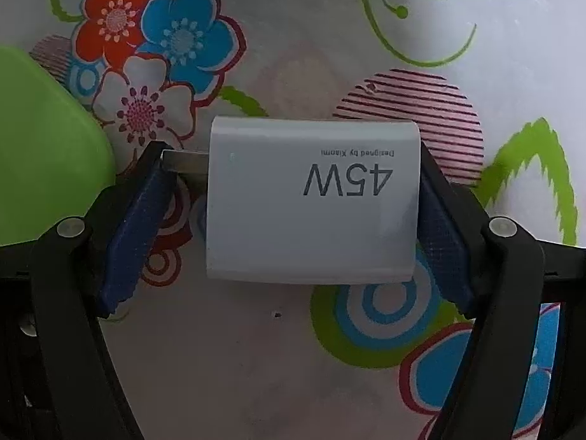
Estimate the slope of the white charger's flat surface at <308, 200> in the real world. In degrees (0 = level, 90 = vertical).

3°

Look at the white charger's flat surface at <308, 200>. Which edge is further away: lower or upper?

lower

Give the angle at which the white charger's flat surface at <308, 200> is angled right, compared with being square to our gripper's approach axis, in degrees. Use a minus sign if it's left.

-4

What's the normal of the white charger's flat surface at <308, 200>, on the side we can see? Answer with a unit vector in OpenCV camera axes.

x=-0.04, y=0.19, z=-0.98

